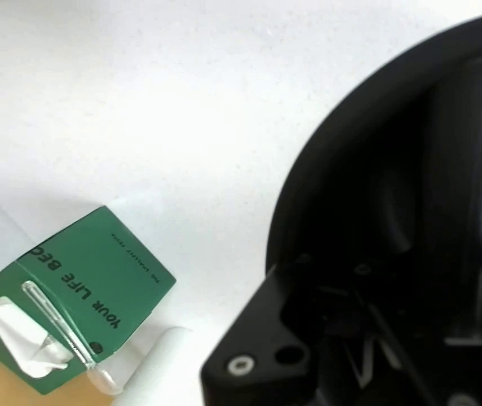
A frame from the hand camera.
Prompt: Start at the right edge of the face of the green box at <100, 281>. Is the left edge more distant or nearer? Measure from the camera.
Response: Nearer

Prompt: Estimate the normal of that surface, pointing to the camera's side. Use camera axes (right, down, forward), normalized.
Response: [0.71, -0.50, -0.50]

